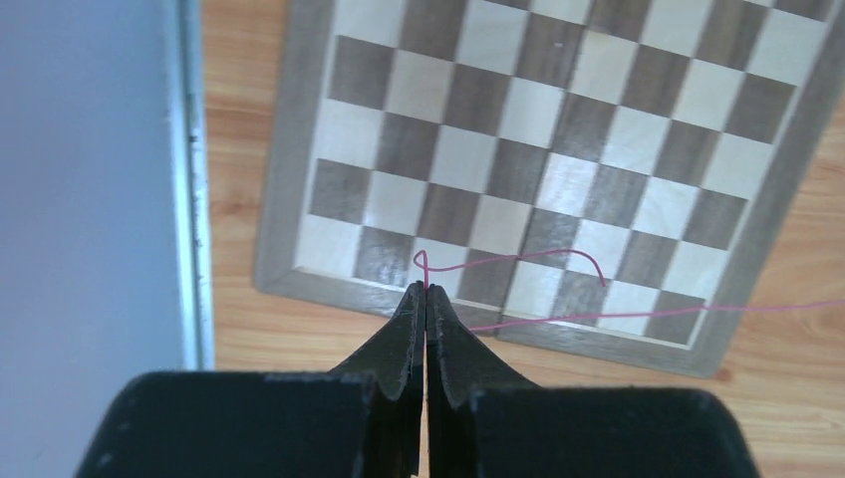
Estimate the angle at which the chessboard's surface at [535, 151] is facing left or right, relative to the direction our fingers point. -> right by 1°
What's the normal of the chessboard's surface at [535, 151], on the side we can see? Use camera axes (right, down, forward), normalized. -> (0.01, 0.26, -0.97)
